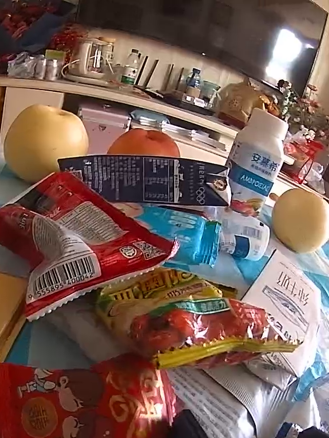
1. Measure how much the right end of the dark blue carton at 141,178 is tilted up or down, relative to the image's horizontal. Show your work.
Ends: right 224,192; left 57,172
Result: down by 7 degrees
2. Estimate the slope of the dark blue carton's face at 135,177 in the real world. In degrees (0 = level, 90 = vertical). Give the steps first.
Normal (right, down, forward): (0.13, 0.00, -0.99)
Up: (0.34, -0.84, -0.42)
Result: 62 degrees
